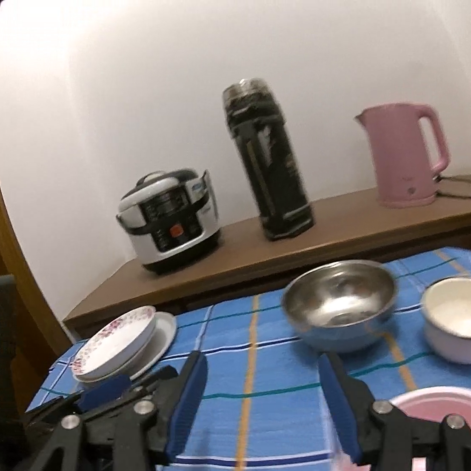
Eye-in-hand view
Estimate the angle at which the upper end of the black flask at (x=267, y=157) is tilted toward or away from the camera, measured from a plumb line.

2° away

